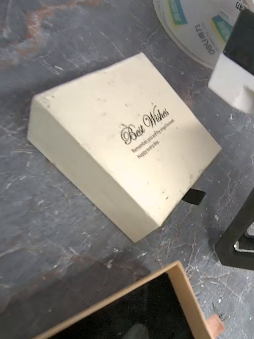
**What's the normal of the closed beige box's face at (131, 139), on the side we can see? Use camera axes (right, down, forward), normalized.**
[0.35, -0.44, -0.83]

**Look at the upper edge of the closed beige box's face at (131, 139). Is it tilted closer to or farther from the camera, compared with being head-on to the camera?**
Farther

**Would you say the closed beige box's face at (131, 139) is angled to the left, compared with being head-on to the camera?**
No

